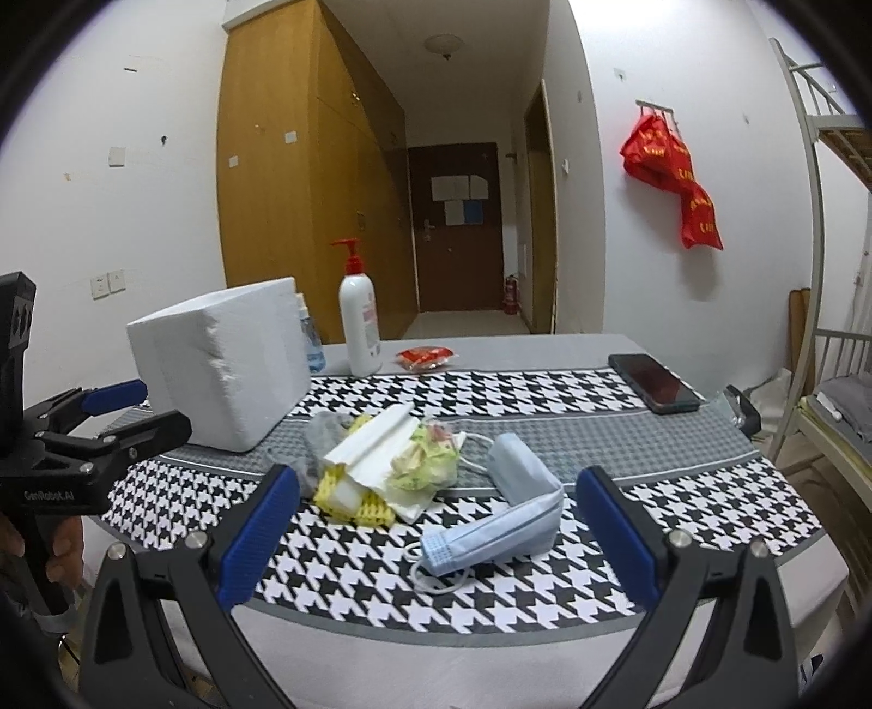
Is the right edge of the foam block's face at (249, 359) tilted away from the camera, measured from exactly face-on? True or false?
true
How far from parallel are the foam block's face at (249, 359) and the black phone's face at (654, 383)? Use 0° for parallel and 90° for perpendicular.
89°
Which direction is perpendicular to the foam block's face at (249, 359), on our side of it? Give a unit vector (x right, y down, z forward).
[0.99, -0.02, -0.16]
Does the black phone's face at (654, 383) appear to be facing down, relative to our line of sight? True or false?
false
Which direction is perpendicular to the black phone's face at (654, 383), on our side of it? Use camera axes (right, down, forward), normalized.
[-0.09, -0.93, -0.35]
